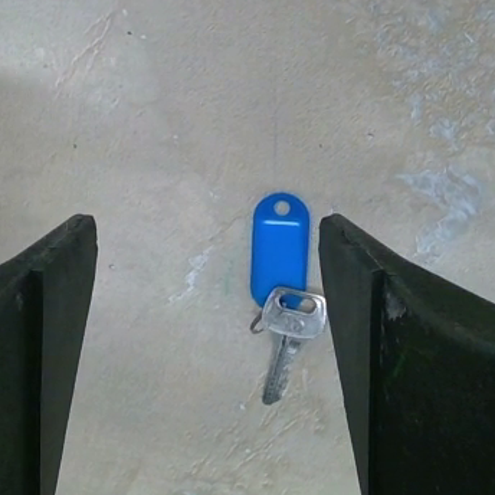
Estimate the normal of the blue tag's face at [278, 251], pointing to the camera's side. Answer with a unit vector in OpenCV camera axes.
[-0.11, 0.25, -0.96]
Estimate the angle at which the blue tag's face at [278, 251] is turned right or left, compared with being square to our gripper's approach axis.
13 deg left
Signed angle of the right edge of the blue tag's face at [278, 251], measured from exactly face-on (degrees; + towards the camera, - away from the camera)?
3
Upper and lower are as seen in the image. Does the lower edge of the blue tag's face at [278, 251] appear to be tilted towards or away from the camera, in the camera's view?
Away
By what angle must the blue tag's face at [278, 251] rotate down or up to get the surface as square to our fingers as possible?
Turn it 45 deg down
